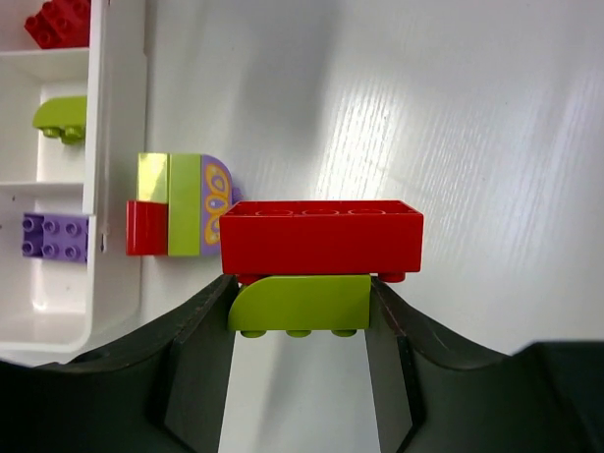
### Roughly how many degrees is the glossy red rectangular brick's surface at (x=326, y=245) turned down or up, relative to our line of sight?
Down by 11 degrees

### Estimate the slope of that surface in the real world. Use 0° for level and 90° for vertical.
16 degrees

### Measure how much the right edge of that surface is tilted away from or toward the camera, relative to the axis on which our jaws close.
Away from the camera by 1 degree

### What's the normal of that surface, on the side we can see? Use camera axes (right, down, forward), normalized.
(-0.01, 0.15, -0.99)

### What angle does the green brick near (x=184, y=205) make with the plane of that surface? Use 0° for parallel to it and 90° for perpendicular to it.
14 degrees

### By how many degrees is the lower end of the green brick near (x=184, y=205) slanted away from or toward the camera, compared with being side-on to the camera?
Toward the camera by 8 degrees

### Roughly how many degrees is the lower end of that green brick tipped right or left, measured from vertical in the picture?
Left by 1 degree

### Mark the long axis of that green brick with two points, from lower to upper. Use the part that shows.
(x=183, y=255) and (x=185, y=153)

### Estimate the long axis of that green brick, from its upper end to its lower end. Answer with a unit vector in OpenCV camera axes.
(0.00, 1.00, -0.09)

